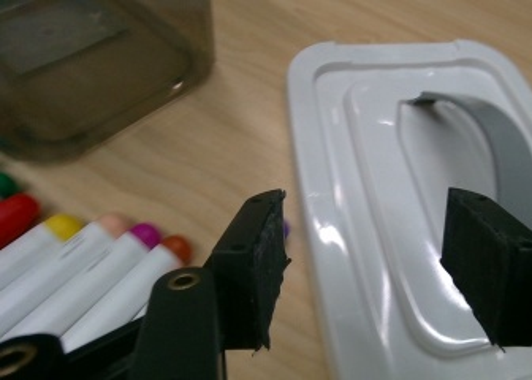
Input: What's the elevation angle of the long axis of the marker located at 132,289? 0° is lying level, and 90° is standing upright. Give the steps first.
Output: Ends: right 184,239; left 67,351
Axis, left to right (right, down, forward): (0.65, -0.68, 0.34)
Up: (-0.05, -0.50, -0.87)
Result: 1°
